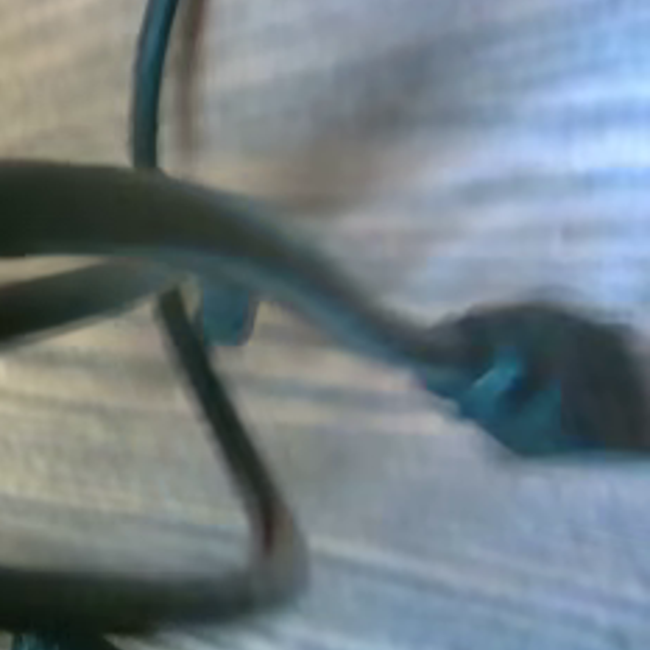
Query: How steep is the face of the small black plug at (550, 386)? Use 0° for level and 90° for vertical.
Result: 0°
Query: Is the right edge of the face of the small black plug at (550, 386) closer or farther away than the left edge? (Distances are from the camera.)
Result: Closer
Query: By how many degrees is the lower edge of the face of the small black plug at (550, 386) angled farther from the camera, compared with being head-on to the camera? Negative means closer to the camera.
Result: 7
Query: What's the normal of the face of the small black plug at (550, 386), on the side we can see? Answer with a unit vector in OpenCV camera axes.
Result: x=-0.32, y=0.07, z=-0.95
